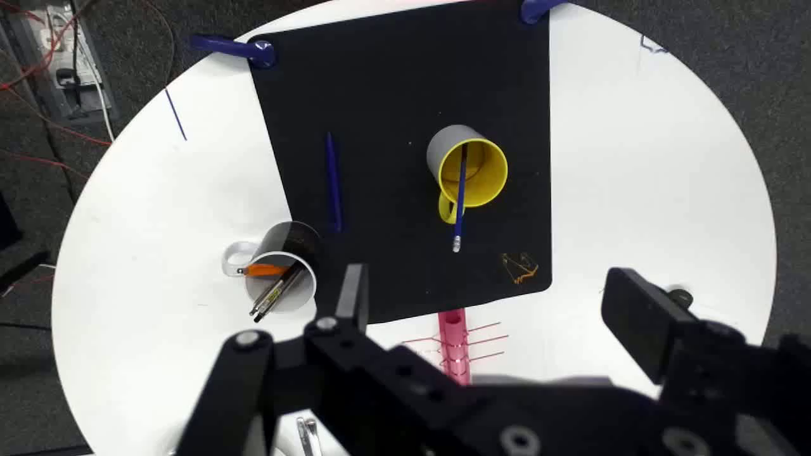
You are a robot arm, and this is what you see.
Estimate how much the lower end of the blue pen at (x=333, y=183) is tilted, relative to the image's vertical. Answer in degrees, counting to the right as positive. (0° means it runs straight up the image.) 5
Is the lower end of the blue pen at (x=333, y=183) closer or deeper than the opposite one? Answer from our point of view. Deeper
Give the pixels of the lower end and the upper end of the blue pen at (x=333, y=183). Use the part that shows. (x=338, y=232) and (x=329, y=131)
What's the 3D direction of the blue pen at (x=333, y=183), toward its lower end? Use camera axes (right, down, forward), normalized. (0.02, 0.92, 0.40)
